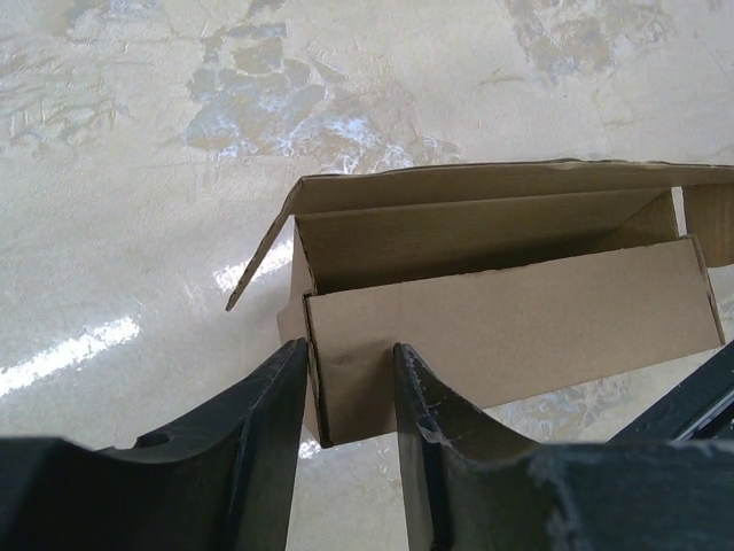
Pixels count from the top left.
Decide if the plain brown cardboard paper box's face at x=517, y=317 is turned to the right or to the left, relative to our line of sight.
Right.
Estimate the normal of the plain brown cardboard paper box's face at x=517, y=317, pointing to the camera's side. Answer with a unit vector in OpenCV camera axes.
(0.23, -0.16, -0.96)
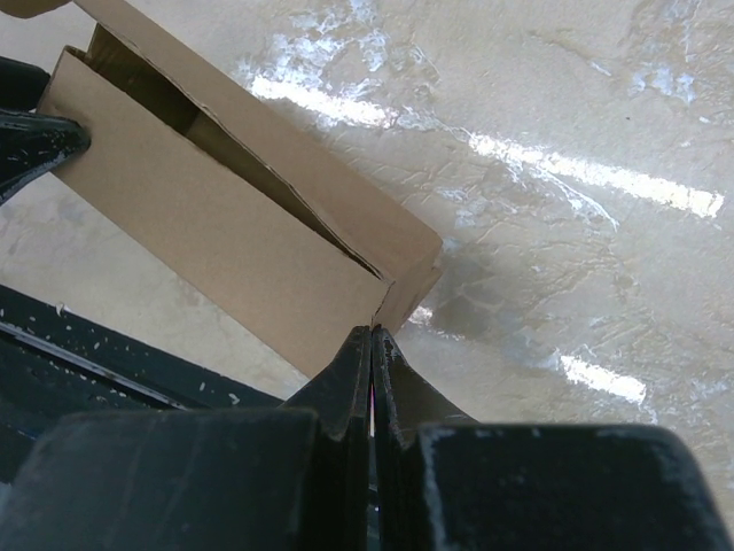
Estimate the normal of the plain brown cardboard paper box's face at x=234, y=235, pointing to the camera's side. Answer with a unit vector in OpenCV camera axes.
(-0.32, 0.10, -0.94)
